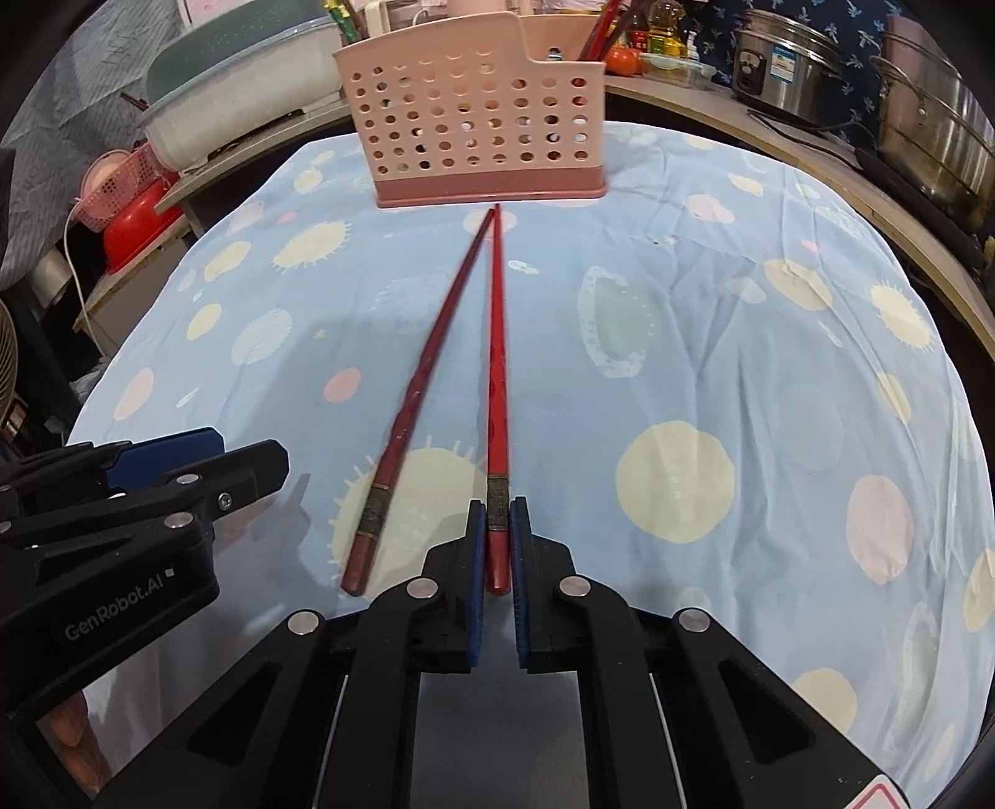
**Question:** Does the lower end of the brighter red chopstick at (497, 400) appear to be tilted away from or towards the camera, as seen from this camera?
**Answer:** towards

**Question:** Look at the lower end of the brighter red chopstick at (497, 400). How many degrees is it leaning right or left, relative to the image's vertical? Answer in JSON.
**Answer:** {"direction": "none", "degrees": 0}

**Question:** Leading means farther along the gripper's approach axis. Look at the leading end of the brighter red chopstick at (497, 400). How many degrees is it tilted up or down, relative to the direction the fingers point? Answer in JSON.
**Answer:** {"direction": "up", "degrees": 41}

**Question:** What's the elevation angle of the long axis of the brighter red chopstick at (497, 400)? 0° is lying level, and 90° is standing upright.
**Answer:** 2 degrees

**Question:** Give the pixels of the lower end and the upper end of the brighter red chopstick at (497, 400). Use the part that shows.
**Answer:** (498, 595) and (497, 206)

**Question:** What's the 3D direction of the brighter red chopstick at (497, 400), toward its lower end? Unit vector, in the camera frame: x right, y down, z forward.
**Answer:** [0.00, 0.81, -0.59]

